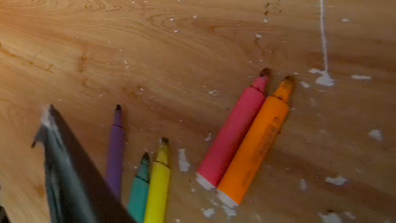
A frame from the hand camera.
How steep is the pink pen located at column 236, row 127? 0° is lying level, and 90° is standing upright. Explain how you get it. Ends: upper column 269, row 68; lower column 202, row 187
Axis, lower to upper (right, down, forward): (0.53, -0.83, 0.18)
Up: (-0.25, -0.36, -0.90)
Result: 0°
